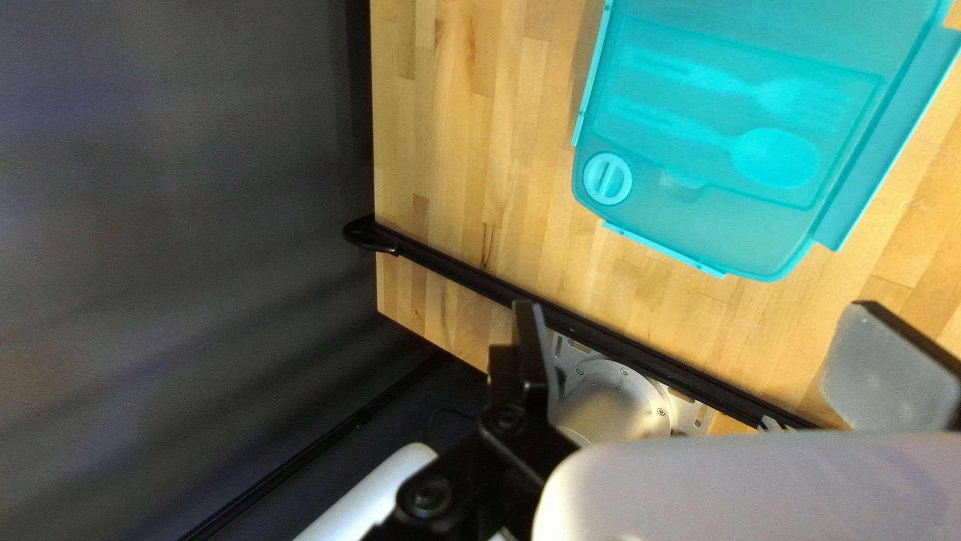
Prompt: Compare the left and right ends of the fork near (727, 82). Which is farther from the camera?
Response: Left

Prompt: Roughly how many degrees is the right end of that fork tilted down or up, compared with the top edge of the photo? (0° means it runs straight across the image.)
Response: 15 deg down

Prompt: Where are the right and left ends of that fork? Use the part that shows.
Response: (844, 114) and (622, 54)

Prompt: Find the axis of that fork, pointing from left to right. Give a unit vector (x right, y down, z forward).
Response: (0.78, 0.43, -0.46)

